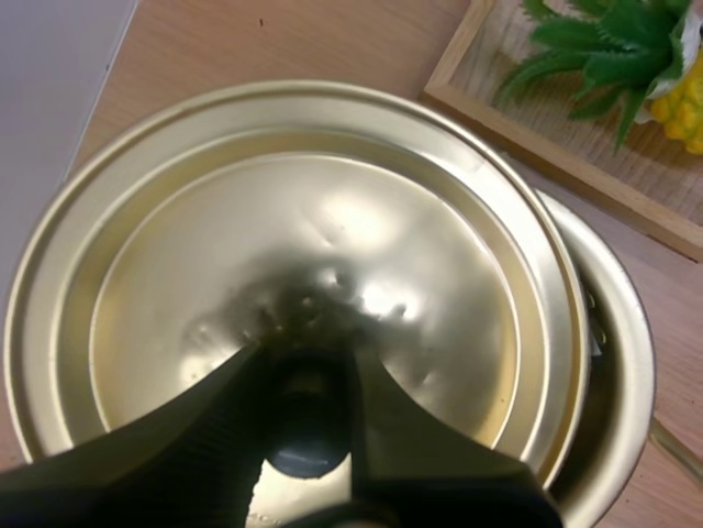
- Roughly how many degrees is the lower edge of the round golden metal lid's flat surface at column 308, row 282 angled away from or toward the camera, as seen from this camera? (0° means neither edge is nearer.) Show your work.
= Normal (right, down, forward): [0.00, 0.10, -0.99]
Result: 8 degrees away
